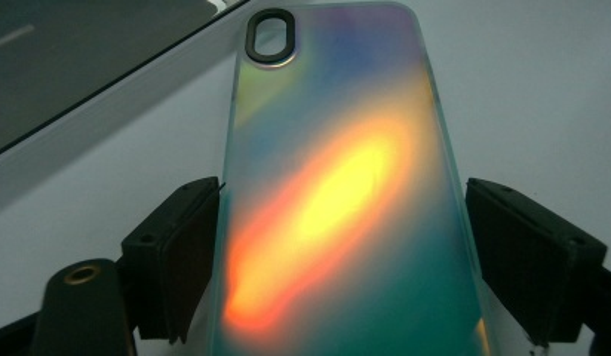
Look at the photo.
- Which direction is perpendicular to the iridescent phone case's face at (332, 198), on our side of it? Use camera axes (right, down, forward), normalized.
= [-0.02, -0.43, -0.90]
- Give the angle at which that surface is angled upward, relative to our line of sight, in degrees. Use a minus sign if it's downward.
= 22
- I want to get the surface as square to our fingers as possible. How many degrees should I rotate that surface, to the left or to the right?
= Turn it to the right by 1 deg
